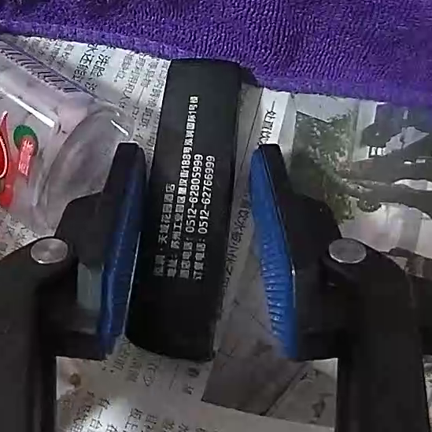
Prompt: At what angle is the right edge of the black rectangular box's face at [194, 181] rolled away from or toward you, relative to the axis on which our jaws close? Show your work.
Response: Normal (right, down, forward): [0.05, -0.27, -0.96]
Line between the fingertips: [1.00, 0.00, 0.04]
Result: away by 1 degree

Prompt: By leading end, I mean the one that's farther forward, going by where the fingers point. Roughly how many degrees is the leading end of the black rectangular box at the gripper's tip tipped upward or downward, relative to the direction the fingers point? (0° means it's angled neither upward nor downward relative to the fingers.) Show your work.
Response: Ends: upper [204, 60]; lower [172, 358]
Axis, lower to upper (right, down, forward): [0.08, -0.97, 0.25]
Fingers: [-0.03, -0.59, 0.81]
Result: up by 40 degrees

